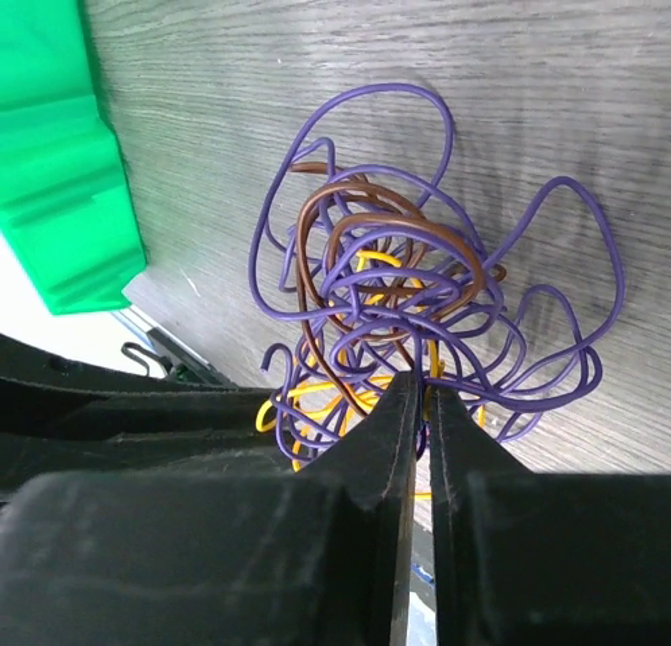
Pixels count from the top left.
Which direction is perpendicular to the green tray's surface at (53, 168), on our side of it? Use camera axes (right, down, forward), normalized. (0.72, 0.64, -0.25)
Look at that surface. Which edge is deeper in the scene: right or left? Right.
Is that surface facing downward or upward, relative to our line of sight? Down.
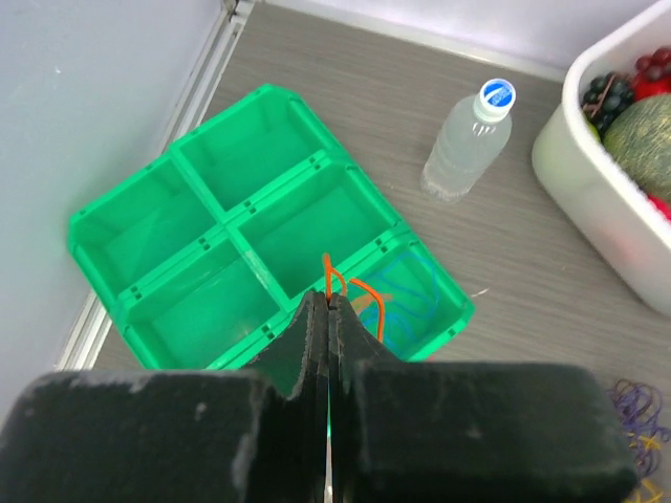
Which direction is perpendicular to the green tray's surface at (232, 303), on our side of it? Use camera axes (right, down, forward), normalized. (-0.02, -0.23, -0.97)
